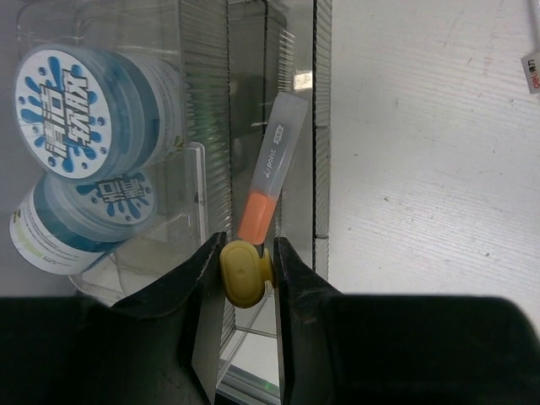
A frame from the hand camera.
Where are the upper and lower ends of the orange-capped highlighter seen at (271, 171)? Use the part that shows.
(294, 95) and (249, 243)

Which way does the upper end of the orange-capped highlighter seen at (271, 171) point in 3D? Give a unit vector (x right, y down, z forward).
x=0.28, y=-0.90, z=-0.34

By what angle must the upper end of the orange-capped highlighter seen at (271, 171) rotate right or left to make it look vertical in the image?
turn it left by 17°

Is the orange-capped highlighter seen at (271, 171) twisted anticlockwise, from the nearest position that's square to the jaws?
no

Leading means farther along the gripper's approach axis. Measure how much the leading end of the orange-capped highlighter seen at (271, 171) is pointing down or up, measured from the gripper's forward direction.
up by 61°

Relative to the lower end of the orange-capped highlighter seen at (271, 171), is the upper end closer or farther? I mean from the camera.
closer

